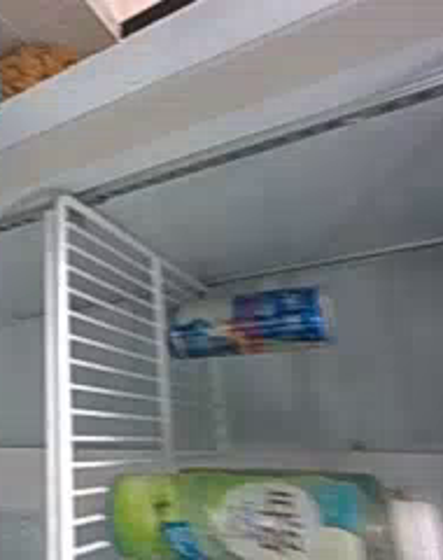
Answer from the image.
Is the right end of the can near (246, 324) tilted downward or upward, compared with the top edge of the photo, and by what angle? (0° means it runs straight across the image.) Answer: Upward by 7°.
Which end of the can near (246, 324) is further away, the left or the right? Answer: The left end.
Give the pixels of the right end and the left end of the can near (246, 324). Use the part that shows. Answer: (332, 314) and (168, 334)
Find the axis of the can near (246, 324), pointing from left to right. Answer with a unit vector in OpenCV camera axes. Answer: [0.95, -0.18, -0.26]
